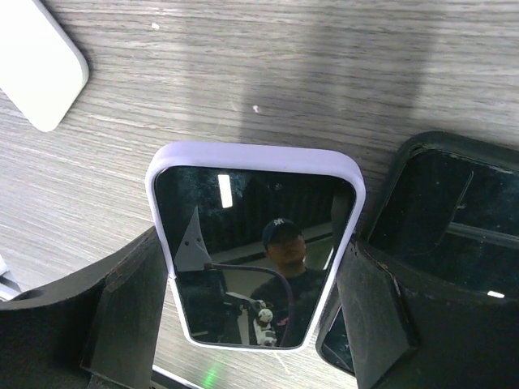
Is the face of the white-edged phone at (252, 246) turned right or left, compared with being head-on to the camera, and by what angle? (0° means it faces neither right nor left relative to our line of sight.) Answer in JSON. {"direction": "left", "degrees": 5}
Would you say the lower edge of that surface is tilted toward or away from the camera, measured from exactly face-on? away
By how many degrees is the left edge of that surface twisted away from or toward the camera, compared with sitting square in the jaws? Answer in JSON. {"direction": "away", "degrees": 3}
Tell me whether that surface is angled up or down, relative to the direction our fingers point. up
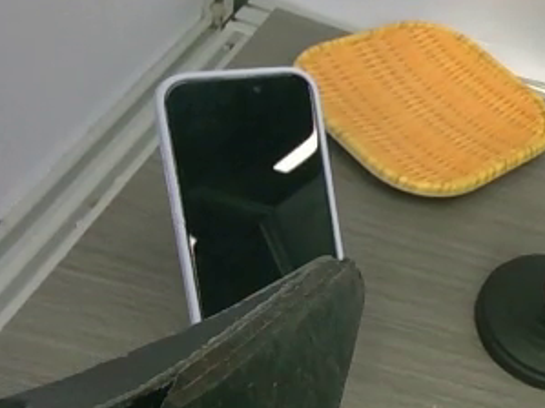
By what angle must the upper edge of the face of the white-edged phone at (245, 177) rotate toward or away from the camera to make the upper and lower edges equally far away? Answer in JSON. {"turn": "away", "degrees": 4}
